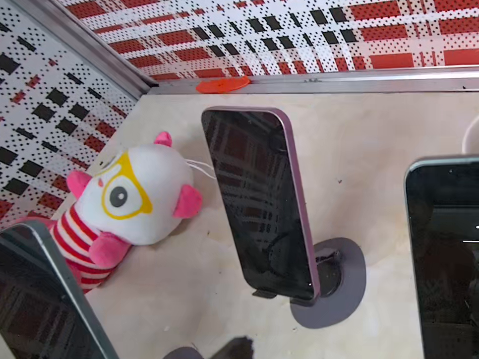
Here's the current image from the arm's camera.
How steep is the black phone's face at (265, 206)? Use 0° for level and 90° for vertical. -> 53°.
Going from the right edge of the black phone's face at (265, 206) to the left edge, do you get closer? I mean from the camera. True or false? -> False.
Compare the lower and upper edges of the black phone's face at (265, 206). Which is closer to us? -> Upper.
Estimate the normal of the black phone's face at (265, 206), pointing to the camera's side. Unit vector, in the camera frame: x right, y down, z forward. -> (-0.67, 0.40, -0.63)
